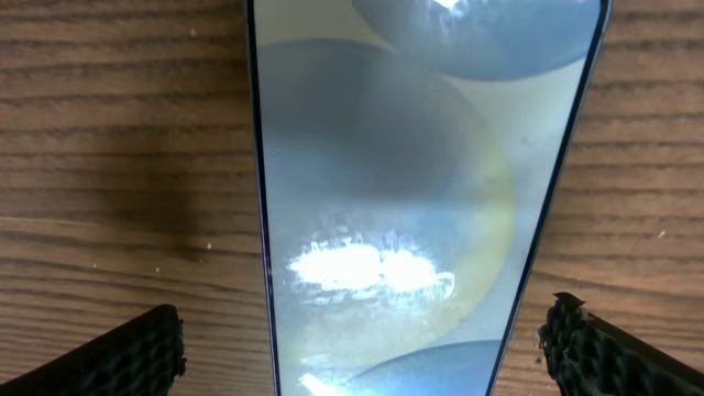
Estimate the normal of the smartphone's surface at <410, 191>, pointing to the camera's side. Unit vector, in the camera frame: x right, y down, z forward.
[-0.01, 0.43, -0.90]
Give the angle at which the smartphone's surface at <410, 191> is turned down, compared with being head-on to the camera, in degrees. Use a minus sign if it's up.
24
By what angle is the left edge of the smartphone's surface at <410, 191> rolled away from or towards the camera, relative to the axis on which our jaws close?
0°
